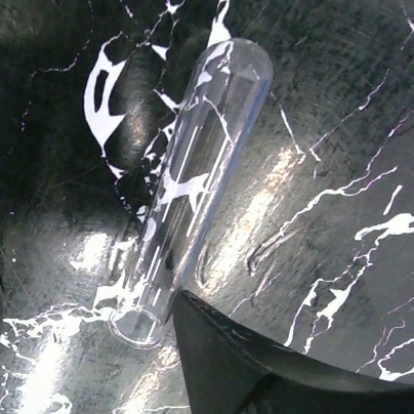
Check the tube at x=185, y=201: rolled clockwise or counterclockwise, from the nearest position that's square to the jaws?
clockwise

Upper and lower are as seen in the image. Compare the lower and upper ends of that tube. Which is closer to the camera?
upper

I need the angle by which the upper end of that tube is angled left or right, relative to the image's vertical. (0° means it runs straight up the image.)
22 degrees right

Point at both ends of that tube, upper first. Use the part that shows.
x=248, y=40 and x=128, y=343

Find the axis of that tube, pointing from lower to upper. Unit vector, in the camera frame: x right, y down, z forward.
[0.35, -0.85, -0.39]

